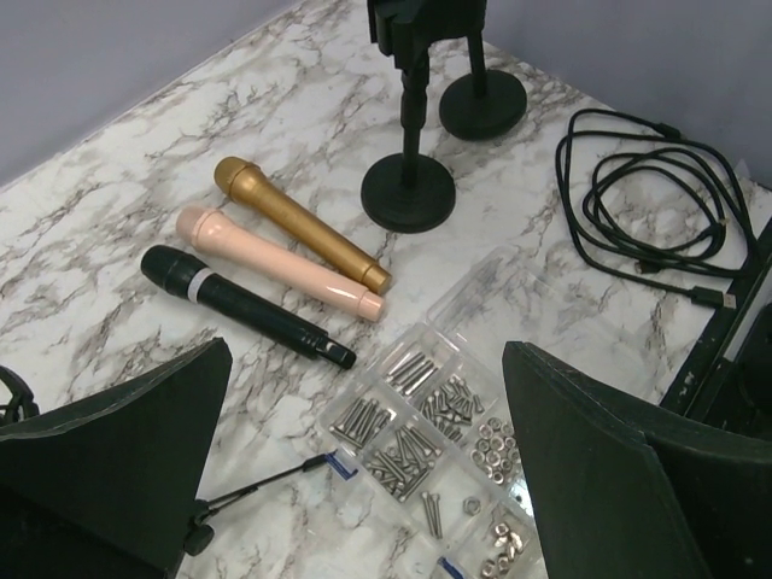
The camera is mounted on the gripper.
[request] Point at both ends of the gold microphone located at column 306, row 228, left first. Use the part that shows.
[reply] column 218, row 163 and column 387, row 287
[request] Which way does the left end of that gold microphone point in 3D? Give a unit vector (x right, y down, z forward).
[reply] x=-0.79, y=-0.58, z=0.21
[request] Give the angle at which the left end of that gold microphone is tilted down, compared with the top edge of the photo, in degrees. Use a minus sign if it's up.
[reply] -36
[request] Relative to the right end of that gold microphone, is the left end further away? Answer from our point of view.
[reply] Yes.
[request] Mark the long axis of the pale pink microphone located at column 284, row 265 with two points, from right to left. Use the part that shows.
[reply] column 380, row 311 and column 179, row 215
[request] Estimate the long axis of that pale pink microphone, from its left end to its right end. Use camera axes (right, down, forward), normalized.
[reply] x=0.90, y=0.42, z=-0.15
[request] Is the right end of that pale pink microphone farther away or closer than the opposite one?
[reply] Closer.
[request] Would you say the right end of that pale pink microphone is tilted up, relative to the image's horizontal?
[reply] No.
